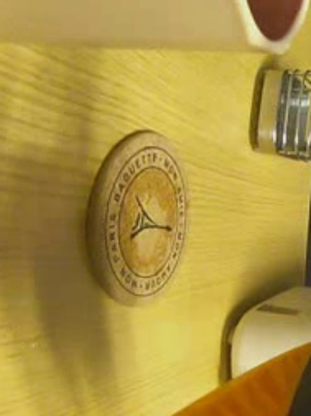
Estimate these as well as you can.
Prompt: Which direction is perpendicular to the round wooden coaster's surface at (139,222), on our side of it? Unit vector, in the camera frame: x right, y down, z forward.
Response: [0.86, 0.06, -0.51]

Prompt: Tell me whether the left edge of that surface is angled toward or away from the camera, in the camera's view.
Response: toward

